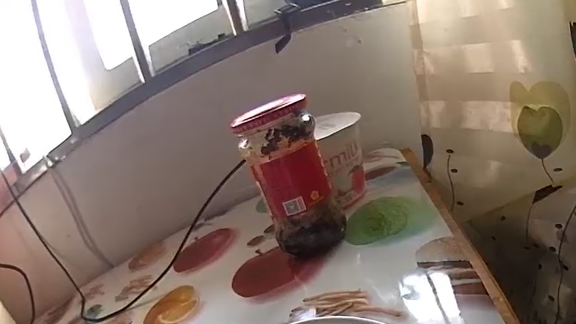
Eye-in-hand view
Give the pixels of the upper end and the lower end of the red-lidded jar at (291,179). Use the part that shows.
(268,102) and (316,255)
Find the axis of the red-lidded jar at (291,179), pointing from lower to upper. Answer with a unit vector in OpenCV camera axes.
x=-0.31, y=-0.92, z=-0.22
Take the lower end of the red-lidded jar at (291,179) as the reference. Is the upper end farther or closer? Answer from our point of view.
closer
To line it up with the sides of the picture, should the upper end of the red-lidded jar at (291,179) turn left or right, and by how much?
turn it right by 17°
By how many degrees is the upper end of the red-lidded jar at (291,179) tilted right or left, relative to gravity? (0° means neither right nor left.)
right by 3°
